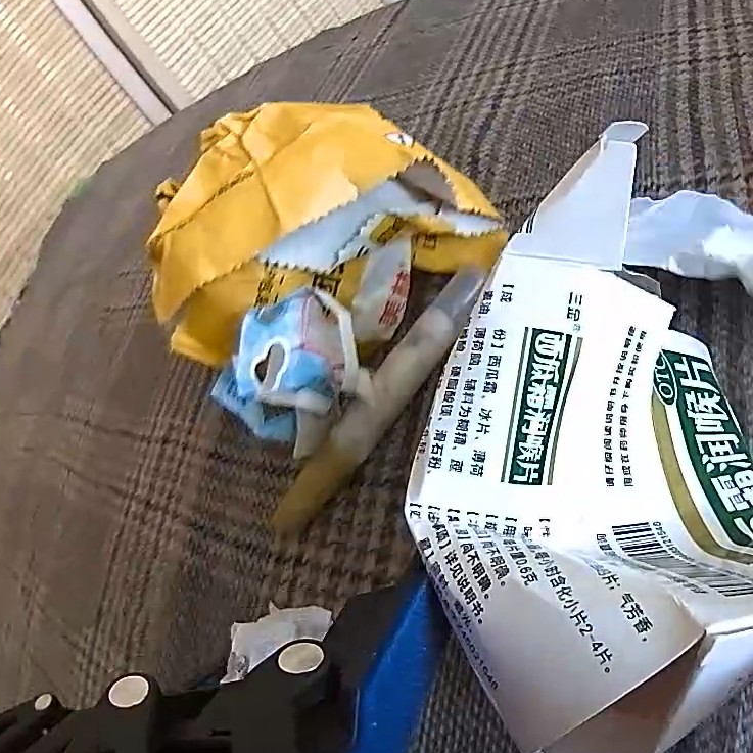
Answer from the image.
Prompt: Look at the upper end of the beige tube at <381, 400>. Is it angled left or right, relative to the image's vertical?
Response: right

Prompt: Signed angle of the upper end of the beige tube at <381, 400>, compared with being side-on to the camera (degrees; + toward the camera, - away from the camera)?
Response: 2

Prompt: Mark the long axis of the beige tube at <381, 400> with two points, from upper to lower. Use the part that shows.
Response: <487, 269> and <282, 536>

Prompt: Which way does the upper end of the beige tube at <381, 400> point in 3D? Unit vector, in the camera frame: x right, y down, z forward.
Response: (0.63, -0.78, -0.01)

